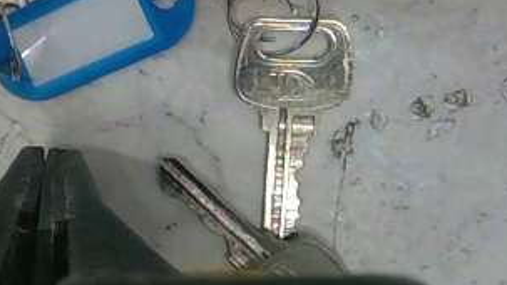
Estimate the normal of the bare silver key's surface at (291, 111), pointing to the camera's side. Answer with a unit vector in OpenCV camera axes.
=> x=0.05, y=0.29, z=-0.95
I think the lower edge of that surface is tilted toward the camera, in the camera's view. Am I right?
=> No.
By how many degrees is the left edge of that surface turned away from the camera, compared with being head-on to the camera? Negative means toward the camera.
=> -6
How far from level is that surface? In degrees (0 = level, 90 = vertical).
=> 0°.
